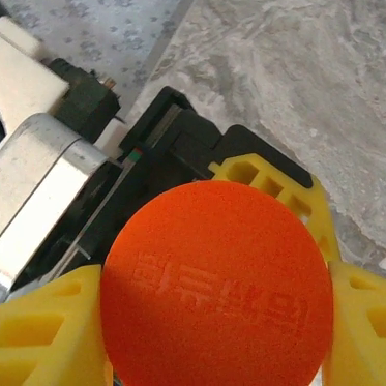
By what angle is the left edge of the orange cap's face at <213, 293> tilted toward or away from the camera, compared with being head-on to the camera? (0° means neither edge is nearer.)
away by 4°
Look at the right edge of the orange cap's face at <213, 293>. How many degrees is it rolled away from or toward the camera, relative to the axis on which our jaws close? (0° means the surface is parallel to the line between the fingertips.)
toward by 4°
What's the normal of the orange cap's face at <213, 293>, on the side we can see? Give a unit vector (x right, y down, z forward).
[-0.12, -0.08, -0.99]
